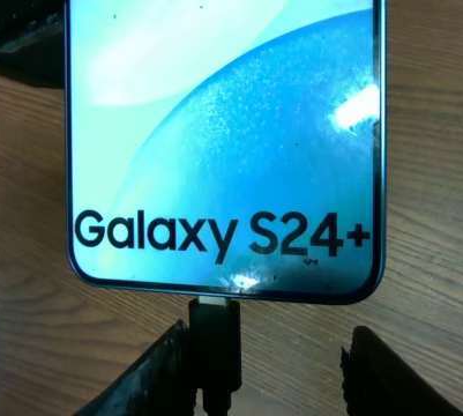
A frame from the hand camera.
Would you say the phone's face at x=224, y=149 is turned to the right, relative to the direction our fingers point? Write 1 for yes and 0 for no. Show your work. Normal (right, down, forward): [-0.35, 0.02, -0.94]
Fingers: [0.12, -0.42, 0.90]
Result: 0
